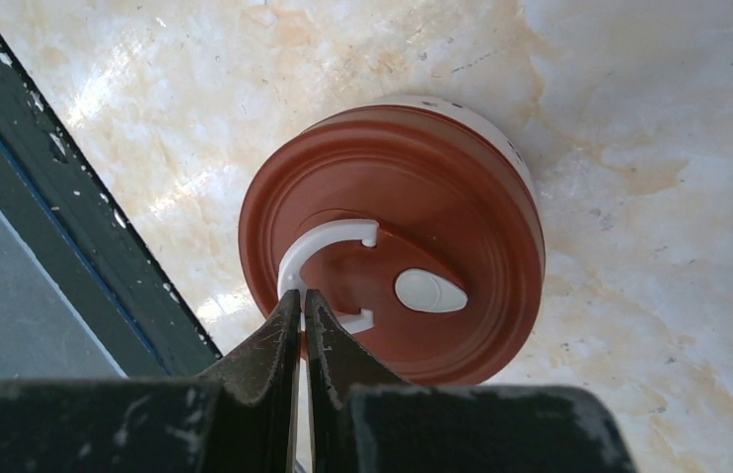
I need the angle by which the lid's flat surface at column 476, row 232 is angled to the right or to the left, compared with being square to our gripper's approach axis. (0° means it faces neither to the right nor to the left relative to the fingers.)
left by 25°
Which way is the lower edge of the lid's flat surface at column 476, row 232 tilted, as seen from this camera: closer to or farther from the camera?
farther
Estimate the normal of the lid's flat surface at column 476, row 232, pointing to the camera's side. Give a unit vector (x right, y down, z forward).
[-0.28, 0.36, -0.89]
